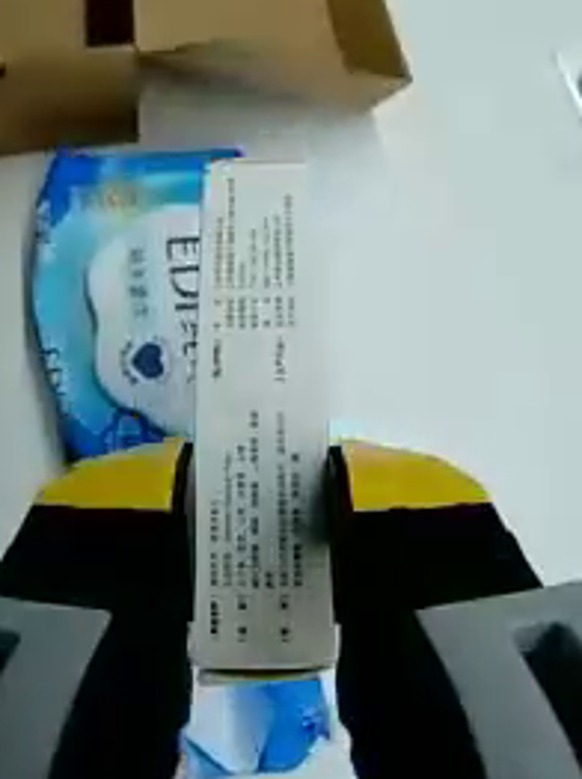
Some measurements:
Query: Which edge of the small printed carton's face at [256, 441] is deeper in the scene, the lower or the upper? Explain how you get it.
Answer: Normal (right, down, forward): x=-0.01, y=-0.25, z=-0.97
Result: The upper edge.
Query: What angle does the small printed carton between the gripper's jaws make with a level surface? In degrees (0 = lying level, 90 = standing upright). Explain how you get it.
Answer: Ends: upper [251, 161]; lower [263, 673]
Axis, lower to upper (right, down, forward): x=-0.04, y=-0.97, z=0.25
Up: x=0.18, y=-0.10, z=-0.98
Result: 9°.
